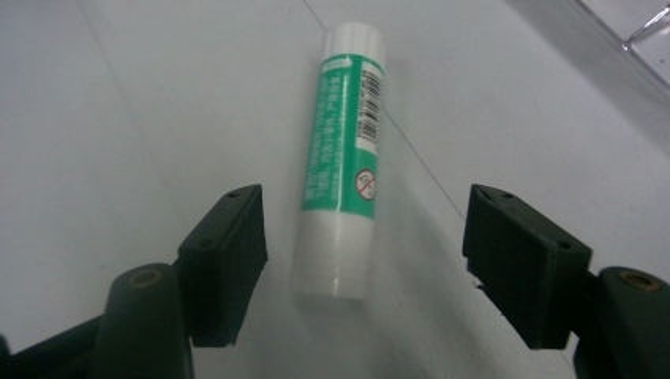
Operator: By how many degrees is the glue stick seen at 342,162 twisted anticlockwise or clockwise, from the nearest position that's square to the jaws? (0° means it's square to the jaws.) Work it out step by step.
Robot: Ends: upper 355,23; lower 330,294
Axis, lower to upper (right, down, forward): x=0.09, y=-0.96, z=0.26
Fingers: x=-0.01, y=-0.31, z=0.95
Result: 6° clockwise
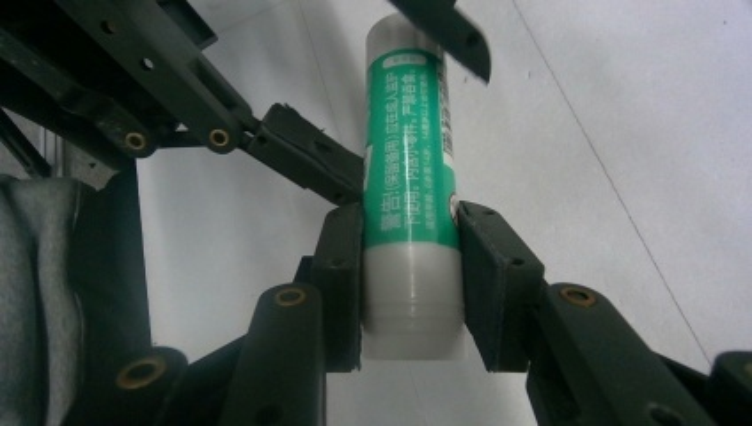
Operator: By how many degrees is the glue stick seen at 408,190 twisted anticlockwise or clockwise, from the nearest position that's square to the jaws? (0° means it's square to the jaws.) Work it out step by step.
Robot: Ends: upper 399,14; lower 416,358
Axis, lower to upper (right, down, forward): x=-0.02, y=-0.95, z=0.32
Fingers: x=-0.01, y=-0.31, z=0.95
Result: 1° anticlockwise
